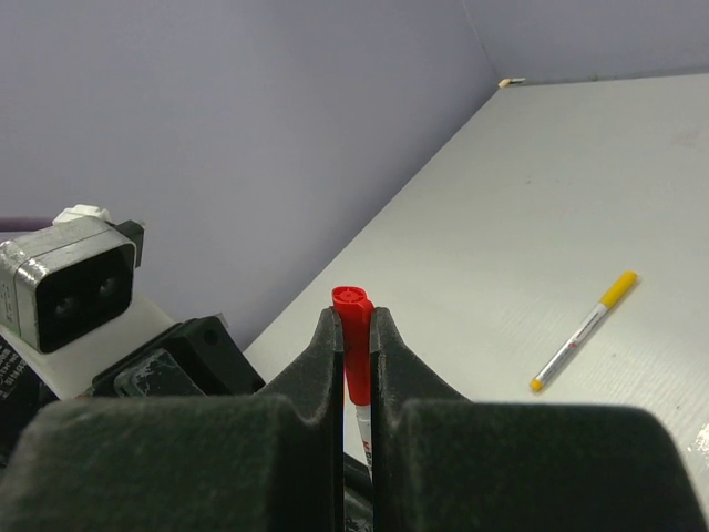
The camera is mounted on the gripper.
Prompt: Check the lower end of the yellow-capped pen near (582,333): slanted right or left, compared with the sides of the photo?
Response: left

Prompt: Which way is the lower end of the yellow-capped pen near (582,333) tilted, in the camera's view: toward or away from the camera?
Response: toward

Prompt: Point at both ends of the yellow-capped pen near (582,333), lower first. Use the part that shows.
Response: (533,391) and (632,271)

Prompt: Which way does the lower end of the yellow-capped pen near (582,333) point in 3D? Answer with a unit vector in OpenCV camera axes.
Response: x=-0.68, y=0.72, z=-0.12

